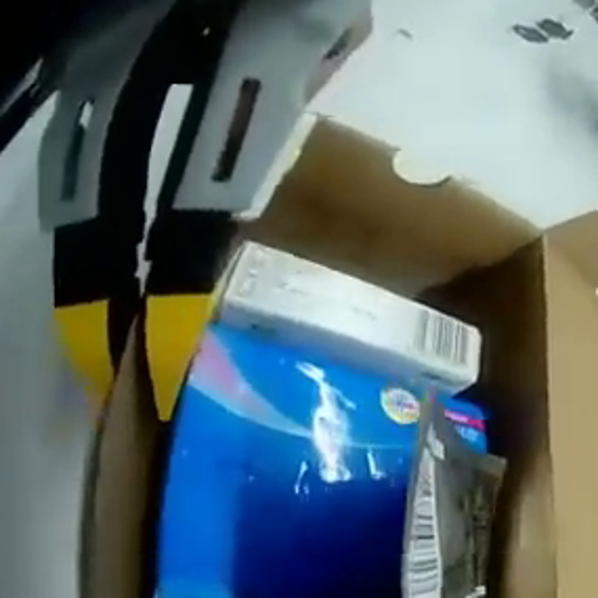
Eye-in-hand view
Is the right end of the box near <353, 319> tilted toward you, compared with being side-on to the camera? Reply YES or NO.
NO
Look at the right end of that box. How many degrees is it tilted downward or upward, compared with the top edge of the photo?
Downward by 19°
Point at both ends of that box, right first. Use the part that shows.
<482, 367> and <224, 279>
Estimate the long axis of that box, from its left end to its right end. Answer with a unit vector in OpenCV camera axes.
x=0.93, y=0.34, z=0.14
